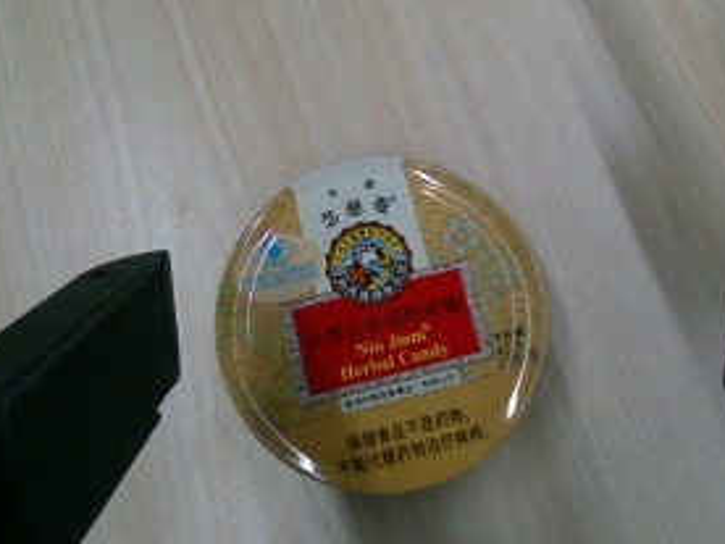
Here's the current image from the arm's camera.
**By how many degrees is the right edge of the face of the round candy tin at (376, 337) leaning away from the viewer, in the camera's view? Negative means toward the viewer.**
-1

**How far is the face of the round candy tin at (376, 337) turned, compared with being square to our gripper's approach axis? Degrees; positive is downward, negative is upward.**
-31

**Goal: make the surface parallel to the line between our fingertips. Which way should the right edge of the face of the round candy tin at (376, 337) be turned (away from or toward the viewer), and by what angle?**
0°.

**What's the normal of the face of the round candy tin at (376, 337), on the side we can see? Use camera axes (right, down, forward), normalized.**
(-0.05, -0.16, -0.99)

